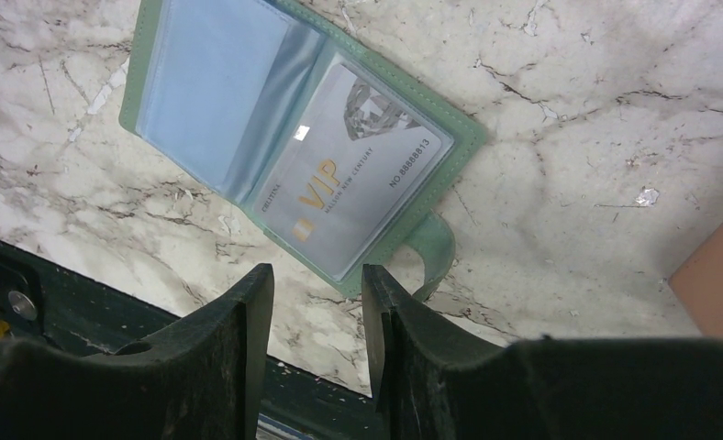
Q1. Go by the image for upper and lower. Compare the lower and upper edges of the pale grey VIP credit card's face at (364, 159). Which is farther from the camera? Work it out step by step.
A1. Normal (right, down, forward): [-0.19, 0.40, -0.89]
Result: lower

